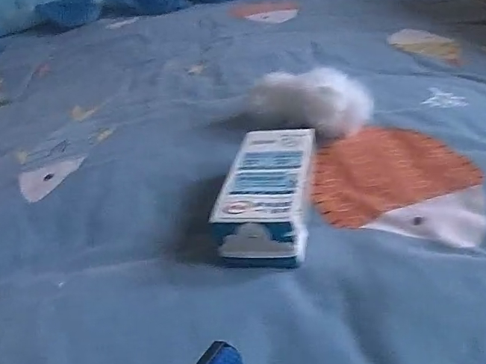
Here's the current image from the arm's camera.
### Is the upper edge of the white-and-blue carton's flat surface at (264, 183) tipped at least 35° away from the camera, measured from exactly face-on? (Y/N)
Y

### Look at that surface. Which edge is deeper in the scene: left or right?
The left edge

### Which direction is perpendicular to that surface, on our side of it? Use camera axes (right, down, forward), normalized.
(-0.14, -0.84, -0.53)

